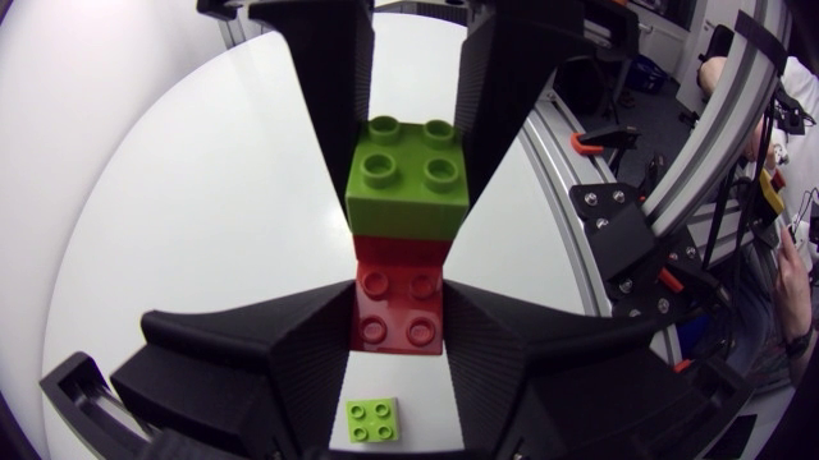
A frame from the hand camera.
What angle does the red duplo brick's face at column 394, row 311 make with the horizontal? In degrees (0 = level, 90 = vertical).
9 deg

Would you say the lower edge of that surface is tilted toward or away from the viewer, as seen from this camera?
Toward

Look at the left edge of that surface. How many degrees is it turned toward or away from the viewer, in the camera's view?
Toward by 4 deg

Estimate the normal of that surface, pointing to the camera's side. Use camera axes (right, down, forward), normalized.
(0.11, -0.48, -0.87)

